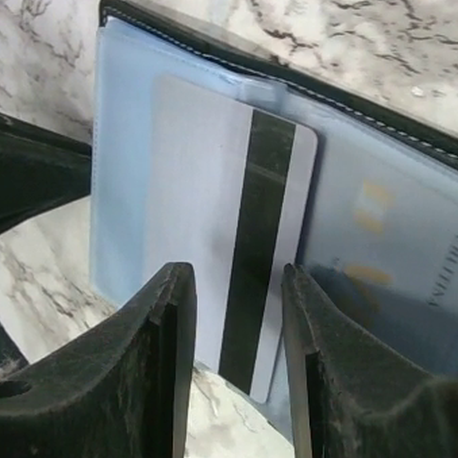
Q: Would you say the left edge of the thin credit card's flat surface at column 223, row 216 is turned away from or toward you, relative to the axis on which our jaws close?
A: Away from me
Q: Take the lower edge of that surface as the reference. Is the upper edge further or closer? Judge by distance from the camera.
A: Closer
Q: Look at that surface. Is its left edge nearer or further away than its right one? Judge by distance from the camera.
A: Further away
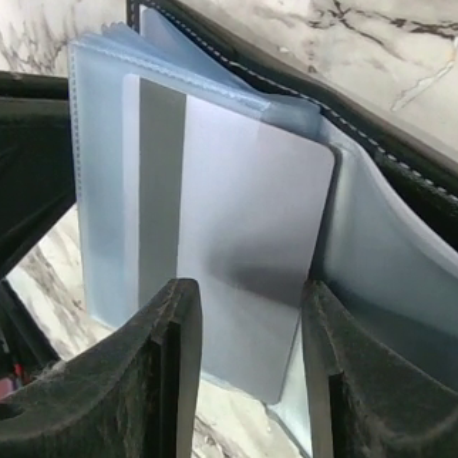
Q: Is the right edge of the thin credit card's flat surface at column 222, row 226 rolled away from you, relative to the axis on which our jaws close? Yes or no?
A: No
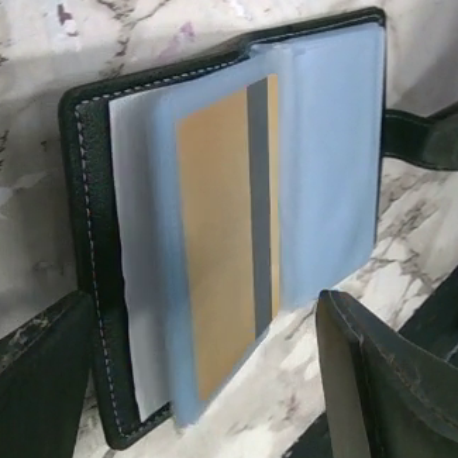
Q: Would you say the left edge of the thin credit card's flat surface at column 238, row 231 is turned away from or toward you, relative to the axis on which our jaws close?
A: Toward me
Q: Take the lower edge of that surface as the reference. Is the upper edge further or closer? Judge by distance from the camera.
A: Closer
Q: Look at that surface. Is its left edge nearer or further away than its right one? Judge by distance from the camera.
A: Nearer
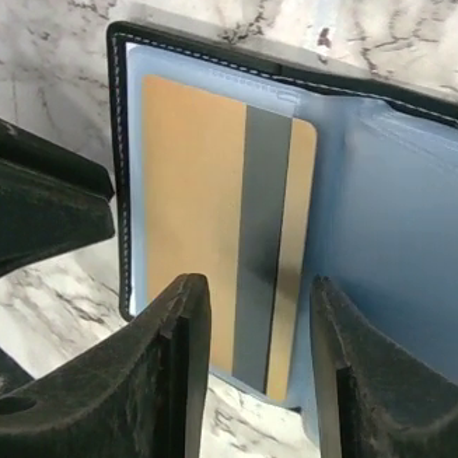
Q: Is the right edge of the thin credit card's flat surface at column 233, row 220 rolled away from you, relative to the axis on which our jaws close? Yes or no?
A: No
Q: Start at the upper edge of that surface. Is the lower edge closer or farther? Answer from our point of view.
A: Farther
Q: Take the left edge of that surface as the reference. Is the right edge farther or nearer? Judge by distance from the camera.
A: Nearer
